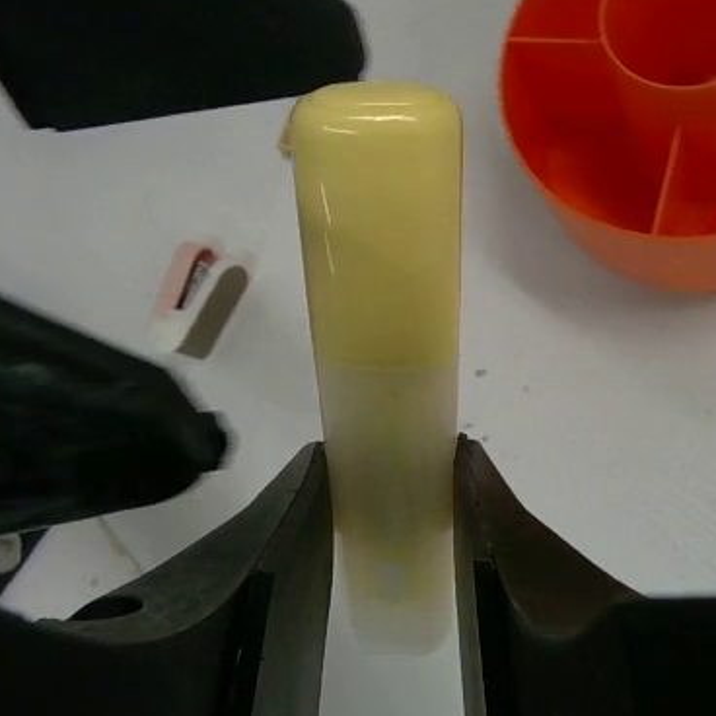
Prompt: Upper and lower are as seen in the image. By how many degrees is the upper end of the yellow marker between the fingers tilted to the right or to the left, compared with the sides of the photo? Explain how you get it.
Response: Ends: upper (374,82); lower (398,652)
Result: 2° left

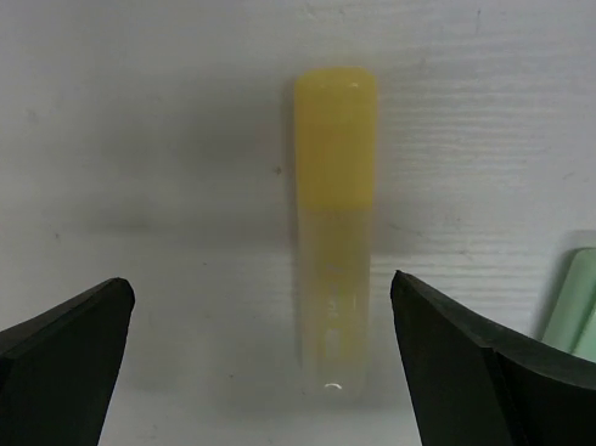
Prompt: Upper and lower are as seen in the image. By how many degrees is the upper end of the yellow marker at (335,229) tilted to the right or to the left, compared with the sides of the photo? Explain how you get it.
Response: Ends: upper (338,67); lower (331,393)
Result: 1° right

